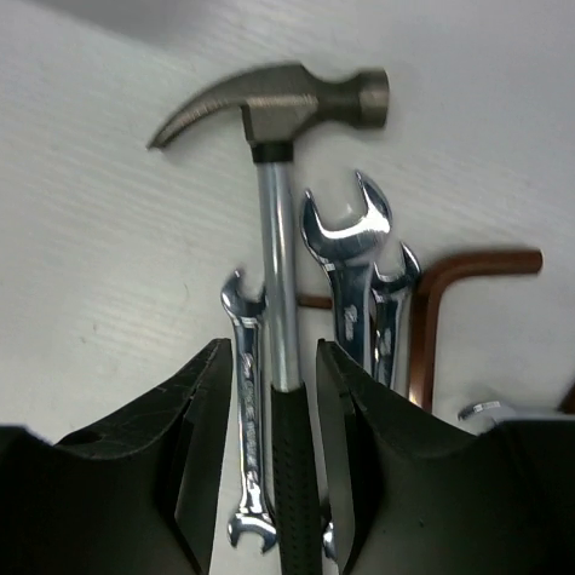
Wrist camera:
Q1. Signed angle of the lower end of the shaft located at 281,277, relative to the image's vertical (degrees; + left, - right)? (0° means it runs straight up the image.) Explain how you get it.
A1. Ends: lower 287,391; upper 275,162
Result: -3

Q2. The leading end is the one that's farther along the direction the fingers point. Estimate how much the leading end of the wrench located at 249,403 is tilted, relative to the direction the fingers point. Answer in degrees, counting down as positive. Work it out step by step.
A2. Ends: upper 242,270; lower 258,553
Axis, lower to upper (right, down, forward): (-0.03, -0.96, -0.29)
Fingers: (-0.01, -0.76, 0.65)
Result: -57

